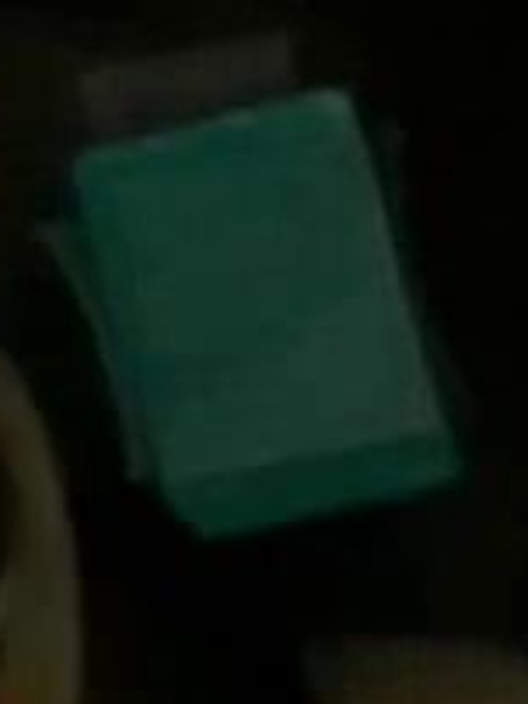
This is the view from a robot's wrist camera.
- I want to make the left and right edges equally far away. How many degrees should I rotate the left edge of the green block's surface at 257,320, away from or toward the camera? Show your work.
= Normal (right, down, forward): (0.04, -0.08, -1.00)
Result: Turn it away from the camera by 2 degrees
